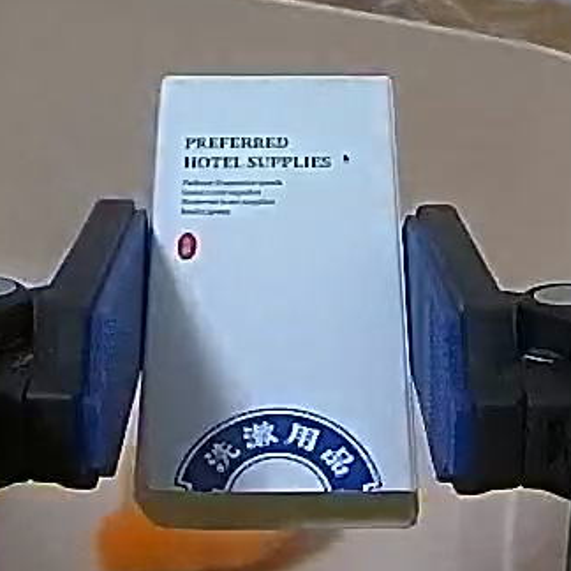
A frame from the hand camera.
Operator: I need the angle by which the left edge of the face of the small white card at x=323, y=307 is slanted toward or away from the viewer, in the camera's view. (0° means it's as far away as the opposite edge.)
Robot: 0 deg
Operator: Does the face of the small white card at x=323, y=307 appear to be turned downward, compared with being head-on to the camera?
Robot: No
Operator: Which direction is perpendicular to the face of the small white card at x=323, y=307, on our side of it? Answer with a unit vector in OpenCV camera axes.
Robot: x=-0.03, y=-0.48, z=-0.88
